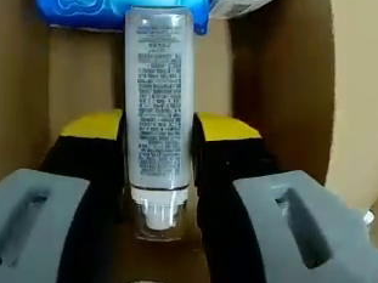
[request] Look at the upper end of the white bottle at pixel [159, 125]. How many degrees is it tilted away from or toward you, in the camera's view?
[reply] Toward by 27 degrees
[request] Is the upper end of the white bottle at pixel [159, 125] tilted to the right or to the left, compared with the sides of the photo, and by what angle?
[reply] Left by 1 degree
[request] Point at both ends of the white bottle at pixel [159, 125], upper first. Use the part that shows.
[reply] [157, 7] and [160, 239]
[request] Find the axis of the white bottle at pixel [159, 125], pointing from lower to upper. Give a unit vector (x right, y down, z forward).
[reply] (0.00, -0.91, -0.42)
